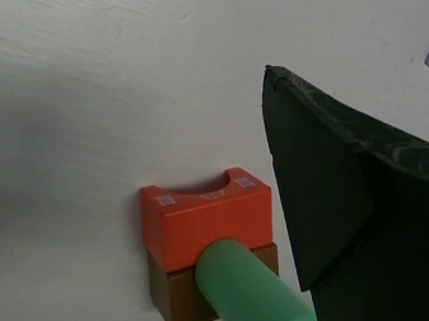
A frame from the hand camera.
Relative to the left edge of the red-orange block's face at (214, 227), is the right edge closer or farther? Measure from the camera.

Farther

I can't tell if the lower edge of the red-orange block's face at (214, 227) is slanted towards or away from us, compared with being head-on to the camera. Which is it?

Away from us

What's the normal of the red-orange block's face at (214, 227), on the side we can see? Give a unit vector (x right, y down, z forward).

(0.48, 0.31, -0.82)

